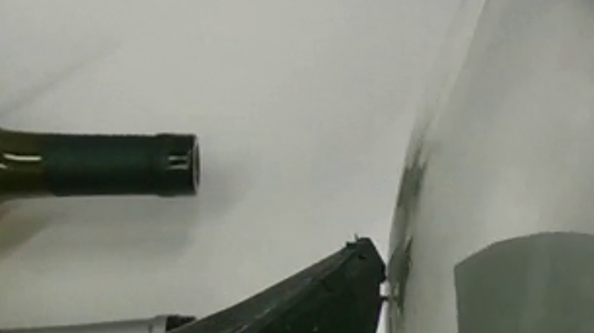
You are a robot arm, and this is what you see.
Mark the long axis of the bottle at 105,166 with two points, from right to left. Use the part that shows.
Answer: 197,165 and 0,168
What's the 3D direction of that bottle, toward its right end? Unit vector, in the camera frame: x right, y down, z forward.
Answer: (1.00, -0.02, -0.01)
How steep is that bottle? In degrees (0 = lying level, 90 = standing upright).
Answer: 1 deg
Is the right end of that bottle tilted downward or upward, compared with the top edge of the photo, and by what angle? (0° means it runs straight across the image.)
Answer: 1 deg up
